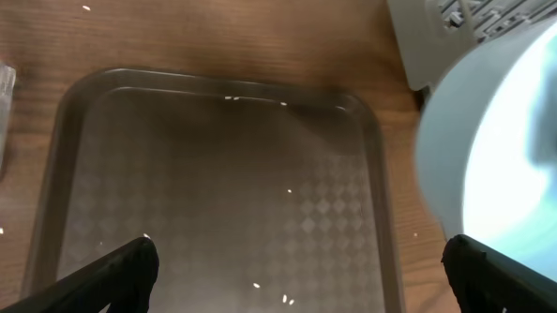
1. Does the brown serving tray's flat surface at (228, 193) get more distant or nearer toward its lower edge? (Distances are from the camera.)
nearer
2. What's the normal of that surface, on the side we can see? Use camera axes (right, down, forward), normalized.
x=0.26, y=-0.26, z=-0.93
